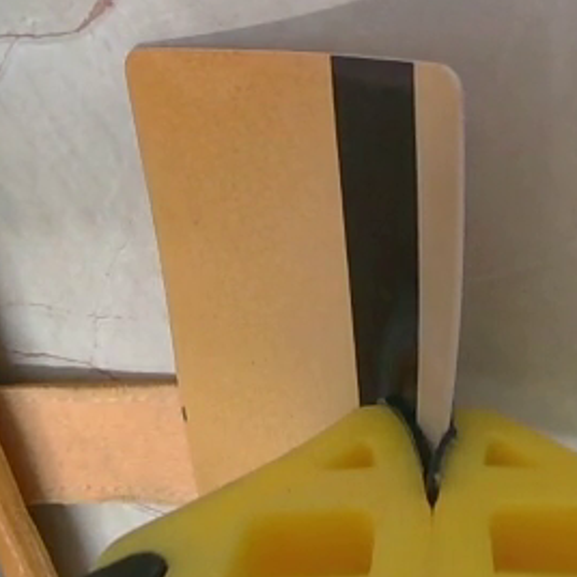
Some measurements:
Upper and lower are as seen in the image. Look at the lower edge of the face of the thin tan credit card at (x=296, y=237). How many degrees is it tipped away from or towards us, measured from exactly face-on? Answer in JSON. {"direction": "away", "degrees": 26}
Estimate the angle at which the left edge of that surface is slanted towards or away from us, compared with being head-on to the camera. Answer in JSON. {"direction": "away", "degrees": 33}
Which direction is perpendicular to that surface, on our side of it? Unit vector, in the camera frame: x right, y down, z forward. (-0.51, 0.43, -0.75)
